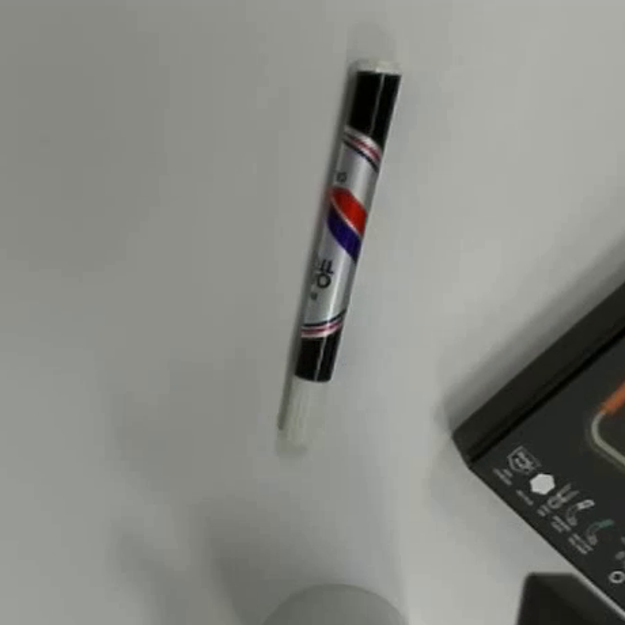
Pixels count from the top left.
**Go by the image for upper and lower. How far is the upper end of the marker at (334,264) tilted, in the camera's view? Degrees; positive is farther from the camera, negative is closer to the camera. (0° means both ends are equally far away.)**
-10

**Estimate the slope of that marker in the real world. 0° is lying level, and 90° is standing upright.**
1 degree

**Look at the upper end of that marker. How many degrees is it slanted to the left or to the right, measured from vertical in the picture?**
12 degrees to the right

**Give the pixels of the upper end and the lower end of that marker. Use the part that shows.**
(378,62) and (295,448)

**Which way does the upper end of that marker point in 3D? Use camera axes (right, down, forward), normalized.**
[0.18, -0.96, -0.22]

